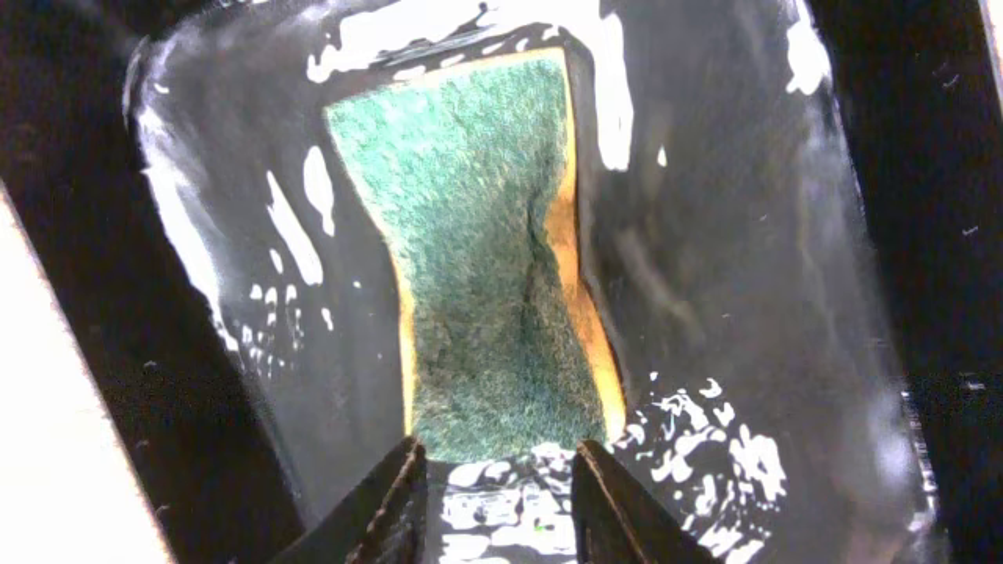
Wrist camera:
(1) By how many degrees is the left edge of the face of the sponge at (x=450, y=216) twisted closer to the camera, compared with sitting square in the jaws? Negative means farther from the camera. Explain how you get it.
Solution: Normal (right, down, forward): [-0.07, 0.15, -0.99]
Line between the fingertips: [1.00, 0.01, 0.00]
Result: -4
